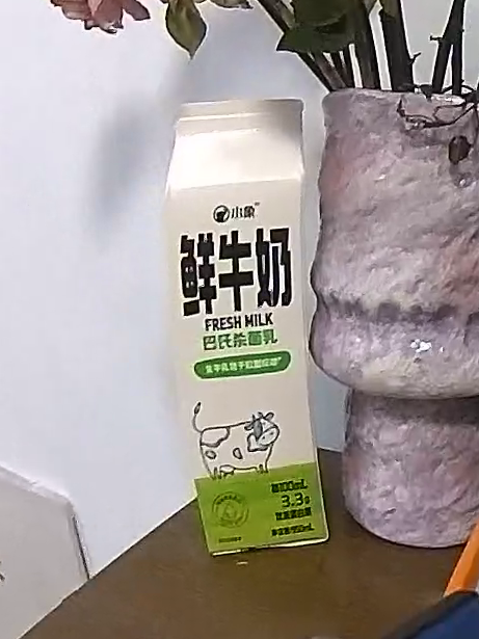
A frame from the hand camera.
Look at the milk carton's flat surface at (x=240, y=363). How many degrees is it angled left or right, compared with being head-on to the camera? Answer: Left by 2 degrees
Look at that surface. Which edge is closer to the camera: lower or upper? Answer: Upper
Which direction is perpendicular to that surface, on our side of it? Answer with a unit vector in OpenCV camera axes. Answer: [-0.03, 0.25, -0.97]
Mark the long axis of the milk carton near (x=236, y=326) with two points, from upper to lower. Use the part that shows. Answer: (x=239, y=100) and (x=262, y=550)
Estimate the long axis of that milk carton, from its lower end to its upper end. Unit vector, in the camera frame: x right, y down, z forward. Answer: [-0.07, -0.97, -0.23]
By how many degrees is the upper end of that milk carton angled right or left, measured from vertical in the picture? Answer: Left by 3 degrees
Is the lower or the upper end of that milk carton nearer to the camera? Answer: Upper
